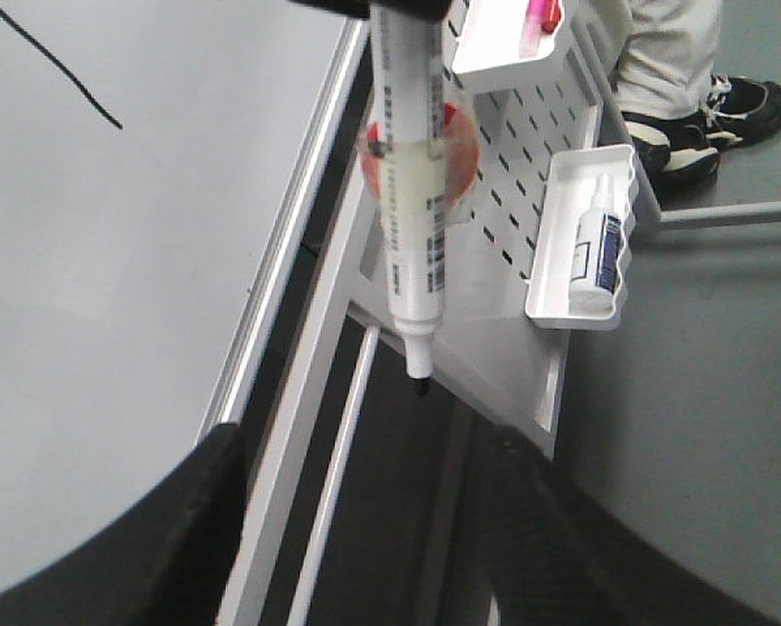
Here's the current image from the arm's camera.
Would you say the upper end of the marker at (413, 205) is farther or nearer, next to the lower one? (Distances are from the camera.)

Nearer

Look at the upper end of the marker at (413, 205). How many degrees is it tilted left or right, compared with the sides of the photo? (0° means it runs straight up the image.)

Left by 2°

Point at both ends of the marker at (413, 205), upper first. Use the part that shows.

(405, 1) and (420, 392)

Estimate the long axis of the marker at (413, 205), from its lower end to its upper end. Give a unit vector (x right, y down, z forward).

(-0.05, -0.85, -0.52)

